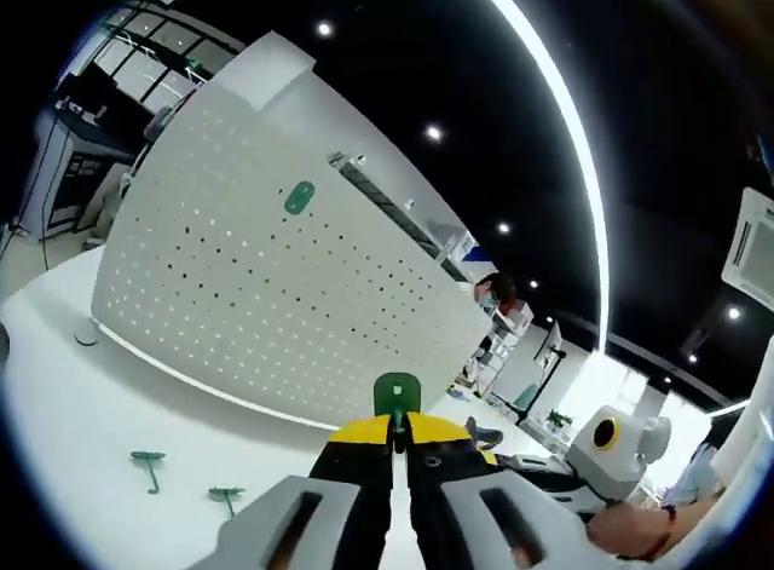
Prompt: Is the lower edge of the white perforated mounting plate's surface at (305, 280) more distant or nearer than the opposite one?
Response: More distant

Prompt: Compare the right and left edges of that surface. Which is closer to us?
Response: Left

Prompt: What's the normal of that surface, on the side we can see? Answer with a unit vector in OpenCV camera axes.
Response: x=0.47, y=0.30, z=-0.83

